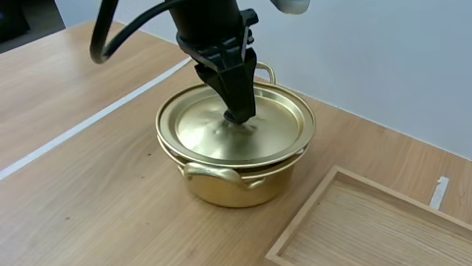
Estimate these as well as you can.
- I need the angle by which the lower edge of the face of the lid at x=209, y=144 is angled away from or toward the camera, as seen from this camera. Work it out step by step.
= Normal (right, down, forward): (-0.06, -0.78, -0.62)
Result: 50 degrees toward
